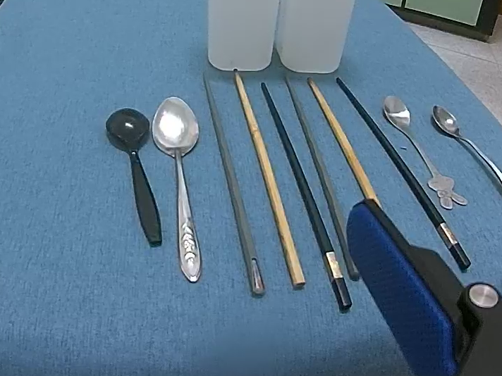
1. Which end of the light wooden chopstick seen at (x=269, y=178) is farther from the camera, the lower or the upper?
upper
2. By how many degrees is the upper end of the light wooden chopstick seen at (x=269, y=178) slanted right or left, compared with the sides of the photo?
left by 16 deg
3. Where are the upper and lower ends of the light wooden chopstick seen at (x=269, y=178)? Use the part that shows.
(x=235, y=70) and (x=299, y=287)
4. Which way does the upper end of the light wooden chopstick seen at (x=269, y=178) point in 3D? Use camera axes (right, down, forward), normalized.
x=-0.19, y=-0.74, z=0.65
